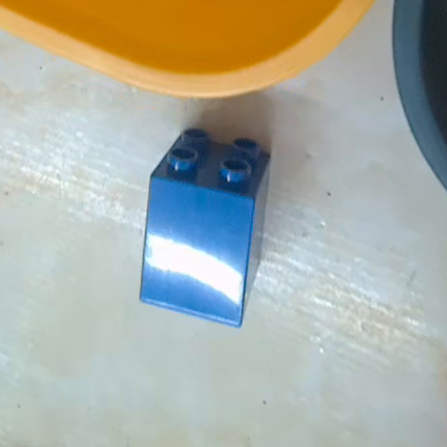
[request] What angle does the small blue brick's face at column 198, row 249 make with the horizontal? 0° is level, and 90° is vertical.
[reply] 1 degree
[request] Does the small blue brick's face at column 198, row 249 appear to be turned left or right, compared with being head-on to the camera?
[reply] left
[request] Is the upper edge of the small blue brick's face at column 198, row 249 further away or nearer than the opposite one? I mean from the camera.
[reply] nearer
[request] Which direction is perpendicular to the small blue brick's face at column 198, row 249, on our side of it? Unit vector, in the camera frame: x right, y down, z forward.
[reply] [-0.21, 0.44, -0.87]
